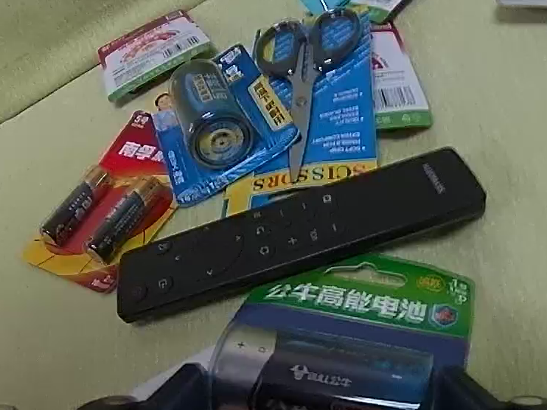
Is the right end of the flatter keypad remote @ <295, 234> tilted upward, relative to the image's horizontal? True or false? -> true
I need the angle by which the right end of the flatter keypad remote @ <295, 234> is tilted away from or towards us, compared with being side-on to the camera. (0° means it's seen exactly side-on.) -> towards us by 4 degrees
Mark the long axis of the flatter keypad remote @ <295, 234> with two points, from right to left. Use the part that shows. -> <479, 174> and <112, 294>
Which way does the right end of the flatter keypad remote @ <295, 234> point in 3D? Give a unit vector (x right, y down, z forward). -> (0.95, -0.31, -0.08)
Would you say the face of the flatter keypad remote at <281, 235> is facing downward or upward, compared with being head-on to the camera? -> upward
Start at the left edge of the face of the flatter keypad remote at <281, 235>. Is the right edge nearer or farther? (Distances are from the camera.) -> nearer
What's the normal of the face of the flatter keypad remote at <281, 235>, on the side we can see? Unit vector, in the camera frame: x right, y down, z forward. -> (-0.28, -0.66, -0.69)
